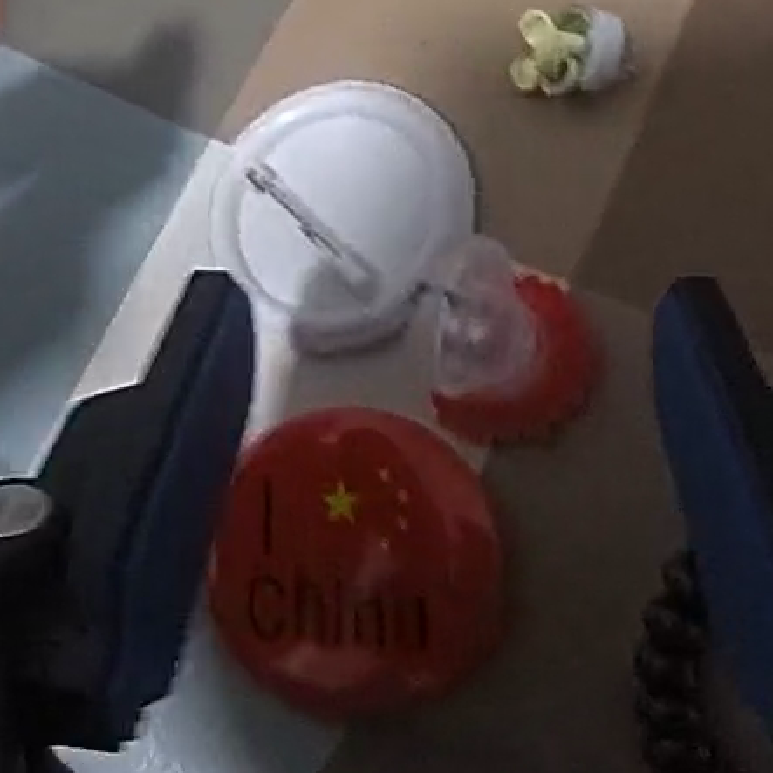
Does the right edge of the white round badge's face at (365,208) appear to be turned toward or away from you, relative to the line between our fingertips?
toward me

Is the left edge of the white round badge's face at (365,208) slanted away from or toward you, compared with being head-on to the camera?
away from me

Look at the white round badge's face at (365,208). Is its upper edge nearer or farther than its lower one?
farther

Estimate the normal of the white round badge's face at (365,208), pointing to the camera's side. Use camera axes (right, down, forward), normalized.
[-0.35, -0.17, -0.92]

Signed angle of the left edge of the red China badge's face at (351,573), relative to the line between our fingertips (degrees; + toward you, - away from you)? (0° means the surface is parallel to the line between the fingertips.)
-19

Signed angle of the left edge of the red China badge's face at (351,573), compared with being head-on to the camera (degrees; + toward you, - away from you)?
-24

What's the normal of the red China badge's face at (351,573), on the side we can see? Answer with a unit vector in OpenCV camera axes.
[-0.37, -0.16, -0.91]

